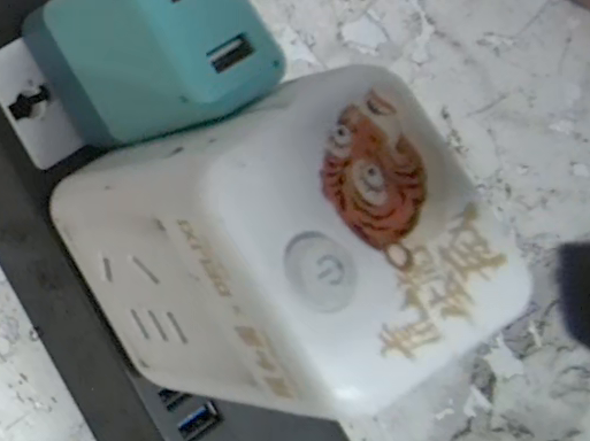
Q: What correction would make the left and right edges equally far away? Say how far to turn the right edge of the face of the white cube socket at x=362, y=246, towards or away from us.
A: turn it 36° towards us
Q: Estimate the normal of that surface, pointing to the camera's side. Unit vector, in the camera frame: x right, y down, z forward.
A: [0.54, -0.16, -0.82]
